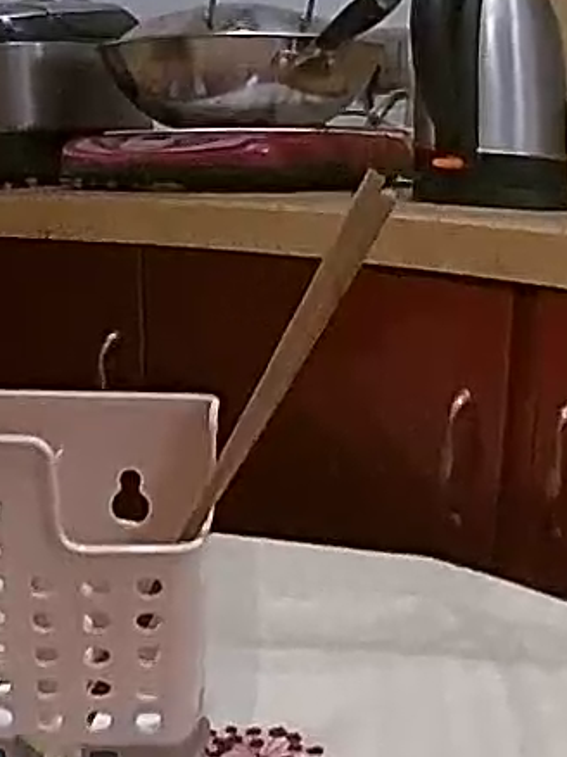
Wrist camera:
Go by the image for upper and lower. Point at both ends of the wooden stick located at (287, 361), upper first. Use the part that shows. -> (388, 177) and (183, 543)
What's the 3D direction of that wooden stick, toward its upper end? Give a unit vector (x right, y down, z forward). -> [0.47, -0.81, -0.35]
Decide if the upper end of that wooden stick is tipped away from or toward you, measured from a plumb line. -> Toward
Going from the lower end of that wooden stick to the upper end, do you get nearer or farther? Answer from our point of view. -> Nearer
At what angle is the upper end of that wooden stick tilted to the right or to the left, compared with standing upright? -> Right by 27°
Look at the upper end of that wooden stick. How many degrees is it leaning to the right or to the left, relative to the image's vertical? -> Right by 29°
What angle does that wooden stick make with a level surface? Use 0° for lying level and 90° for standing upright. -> 62°
